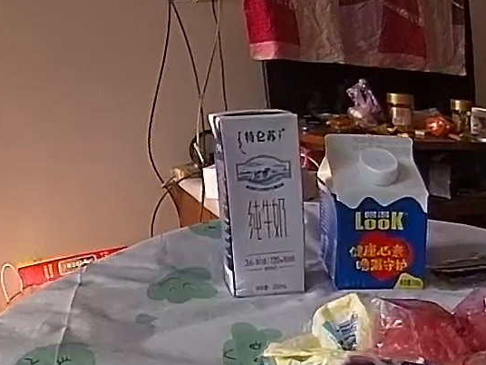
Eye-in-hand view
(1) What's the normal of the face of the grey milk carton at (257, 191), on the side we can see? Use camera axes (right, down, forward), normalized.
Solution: x=0.22, y=0.18, z=-0.96
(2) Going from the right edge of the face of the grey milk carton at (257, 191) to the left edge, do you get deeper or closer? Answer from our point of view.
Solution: closer
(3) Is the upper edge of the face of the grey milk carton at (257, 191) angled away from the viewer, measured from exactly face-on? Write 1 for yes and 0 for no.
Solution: 0
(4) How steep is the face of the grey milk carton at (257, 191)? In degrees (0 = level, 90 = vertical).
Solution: 88 degrees
